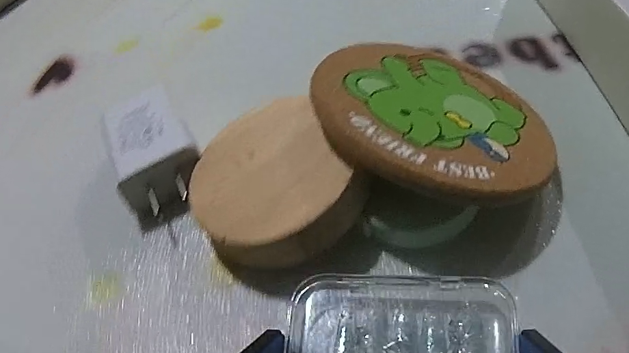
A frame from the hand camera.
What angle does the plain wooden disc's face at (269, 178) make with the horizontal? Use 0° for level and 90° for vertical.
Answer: 13 degrees
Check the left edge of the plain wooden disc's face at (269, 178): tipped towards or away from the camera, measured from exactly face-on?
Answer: Away
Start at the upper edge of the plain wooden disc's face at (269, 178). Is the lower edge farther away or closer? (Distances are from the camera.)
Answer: Closer
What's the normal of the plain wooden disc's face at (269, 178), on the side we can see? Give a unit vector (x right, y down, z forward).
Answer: [-0.35, -0.61, -0.72]
